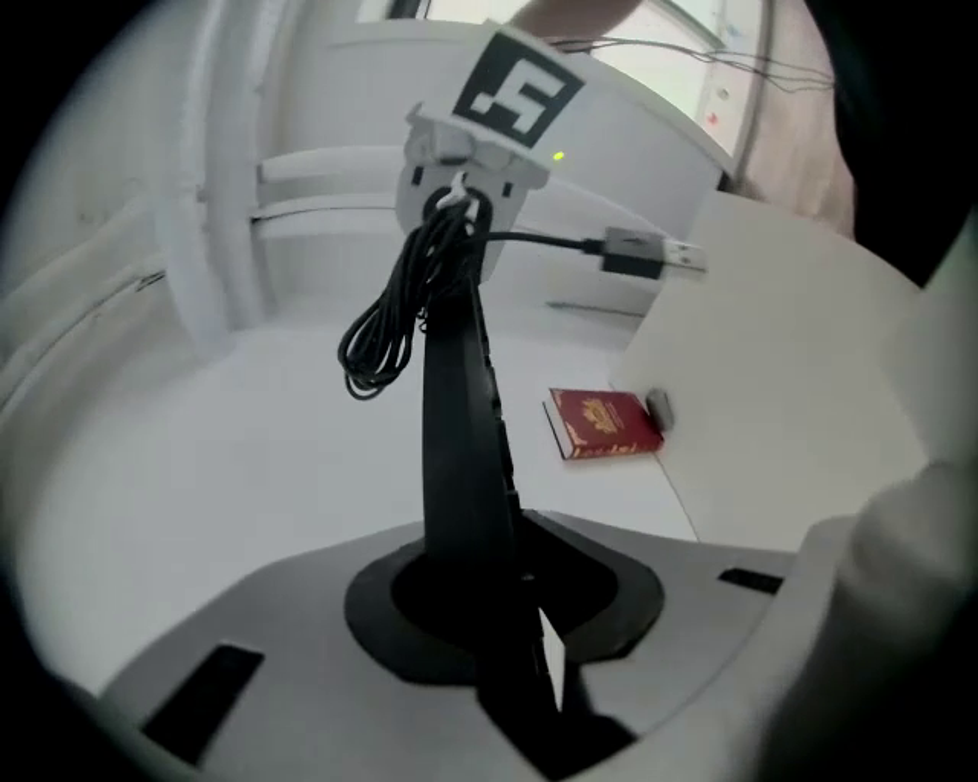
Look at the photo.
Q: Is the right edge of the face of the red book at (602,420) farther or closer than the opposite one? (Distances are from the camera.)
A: Farther
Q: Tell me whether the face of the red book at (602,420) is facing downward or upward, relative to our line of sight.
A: Upward
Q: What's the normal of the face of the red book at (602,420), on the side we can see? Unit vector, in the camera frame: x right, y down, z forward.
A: [0.16, -0.70, -0.70]
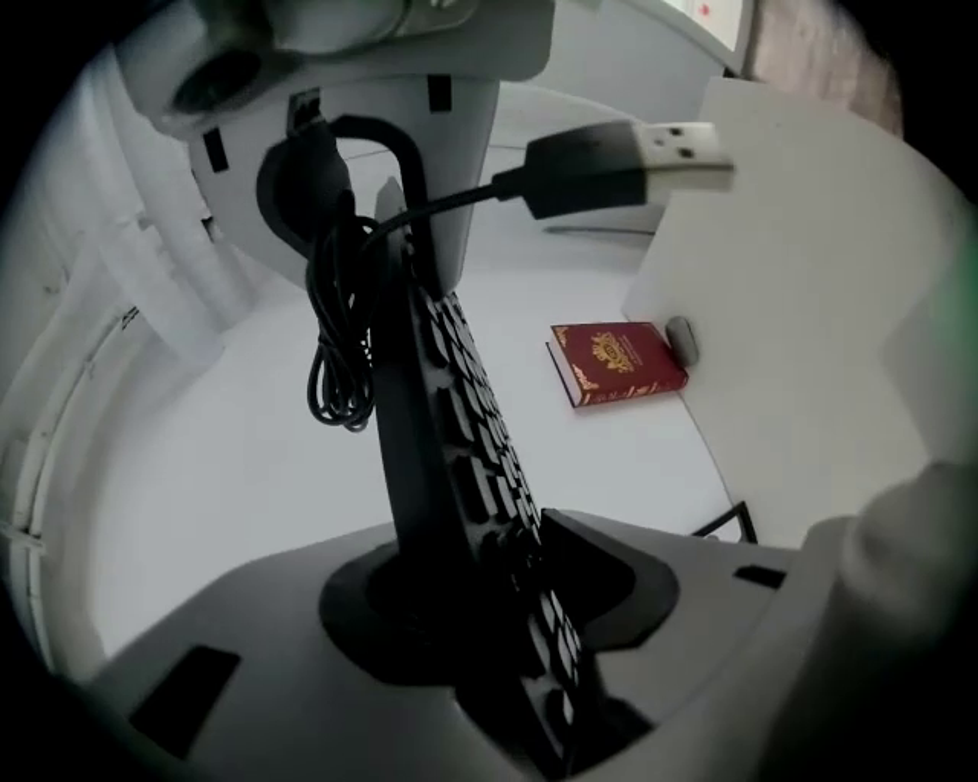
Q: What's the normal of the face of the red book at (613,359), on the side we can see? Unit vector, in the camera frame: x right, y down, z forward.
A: [-0.04, -0.53, -0.84]
